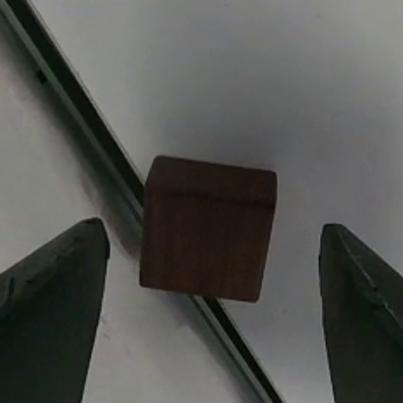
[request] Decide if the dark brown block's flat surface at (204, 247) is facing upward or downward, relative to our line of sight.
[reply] downward
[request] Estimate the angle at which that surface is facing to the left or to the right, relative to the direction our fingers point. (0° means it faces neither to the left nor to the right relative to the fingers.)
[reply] 5° to the left
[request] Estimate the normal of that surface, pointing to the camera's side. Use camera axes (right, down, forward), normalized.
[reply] [-0.13, 0.51, -0.85]
